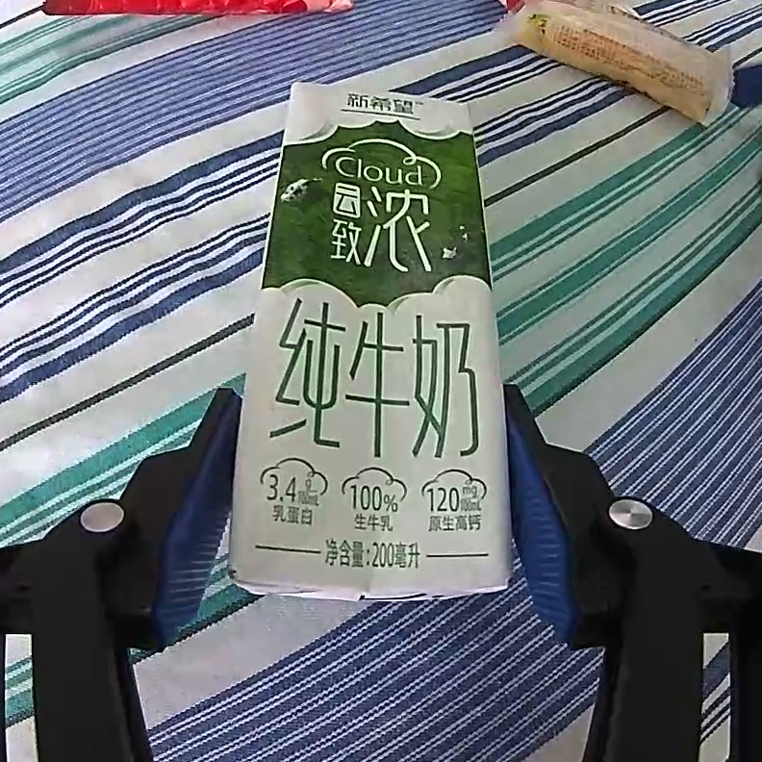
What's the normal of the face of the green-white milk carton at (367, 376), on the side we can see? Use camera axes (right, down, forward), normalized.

[0.20, -0.35, -0.91]

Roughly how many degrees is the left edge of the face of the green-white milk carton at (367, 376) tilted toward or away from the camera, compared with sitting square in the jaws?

toward the camera by 10°

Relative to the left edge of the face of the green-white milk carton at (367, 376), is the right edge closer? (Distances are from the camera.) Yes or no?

no

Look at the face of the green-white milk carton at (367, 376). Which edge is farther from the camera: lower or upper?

the upper edge

